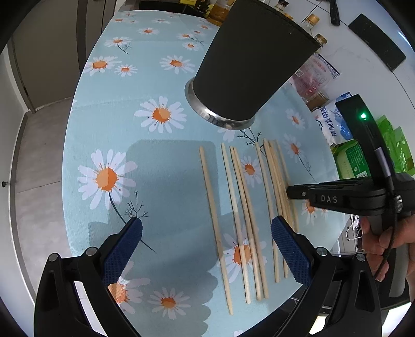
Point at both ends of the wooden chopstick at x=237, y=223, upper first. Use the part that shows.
x=222, y=142 and x=248, y=303
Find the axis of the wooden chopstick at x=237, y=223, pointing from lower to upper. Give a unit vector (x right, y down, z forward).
(-0.14, -0.92, 0.36)
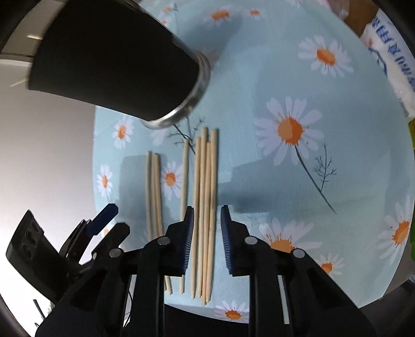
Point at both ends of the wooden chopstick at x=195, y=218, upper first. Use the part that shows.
x=199, y=137 and x=192, y=298
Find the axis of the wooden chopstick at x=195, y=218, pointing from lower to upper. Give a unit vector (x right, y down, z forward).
(0.05, -1.00, 0.02)
